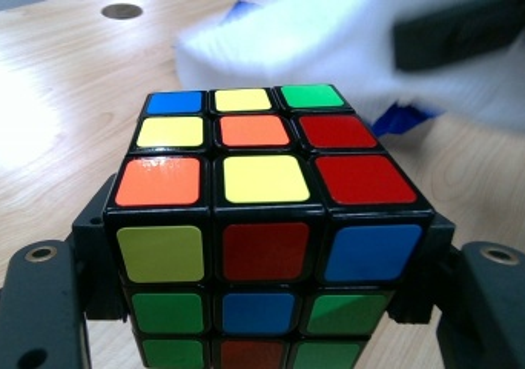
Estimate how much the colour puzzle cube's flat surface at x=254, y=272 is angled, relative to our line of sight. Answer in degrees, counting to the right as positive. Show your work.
Normal (right, down, forward): (0.10, 0.52, -0.85)
Result: 6
